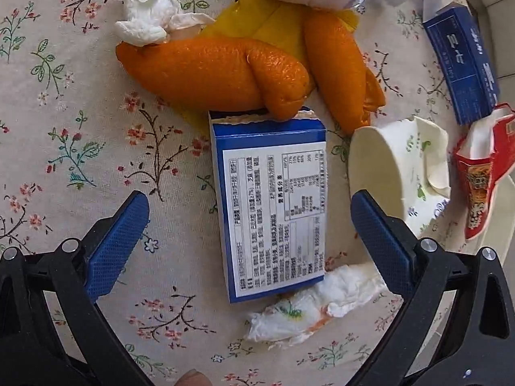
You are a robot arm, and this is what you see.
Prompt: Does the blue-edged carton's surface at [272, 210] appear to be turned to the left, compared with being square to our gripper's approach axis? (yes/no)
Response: no

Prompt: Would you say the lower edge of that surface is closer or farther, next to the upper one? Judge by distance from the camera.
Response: farther

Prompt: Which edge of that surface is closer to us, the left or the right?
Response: left

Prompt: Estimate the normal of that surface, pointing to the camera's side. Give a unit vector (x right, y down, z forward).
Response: [0.30, 0.22, -0.93]

